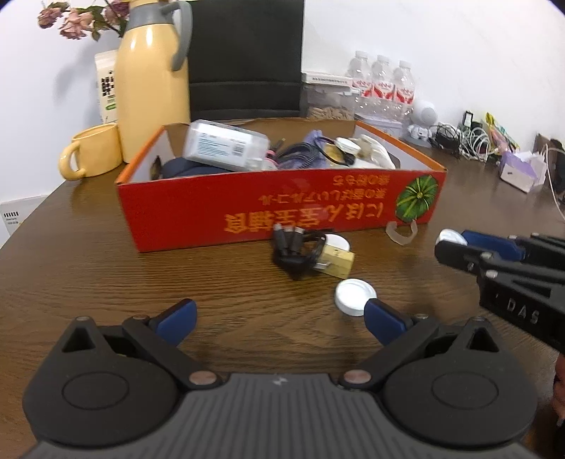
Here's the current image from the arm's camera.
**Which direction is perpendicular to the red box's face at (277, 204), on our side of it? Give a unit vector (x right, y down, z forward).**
[0.23, 0.60, -0.76]

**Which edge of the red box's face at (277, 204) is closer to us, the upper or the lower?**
upper

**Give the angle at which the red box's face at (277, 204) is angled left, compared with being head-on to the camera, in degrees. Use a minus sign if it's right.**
-15

